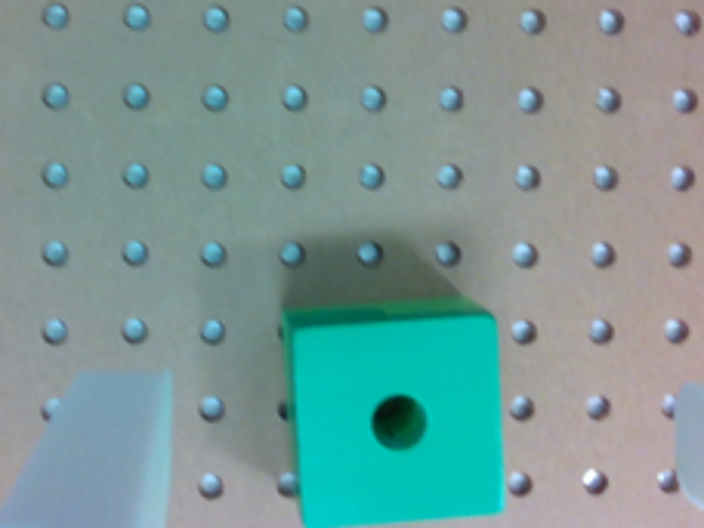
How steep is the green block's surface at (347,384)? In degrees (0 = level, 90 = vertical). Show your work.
Normal (right, down, forward): x=0.18, y=0.16, z=-0.97
Up: x=0.19, y=0.16, z=-0.97
Result: 1°

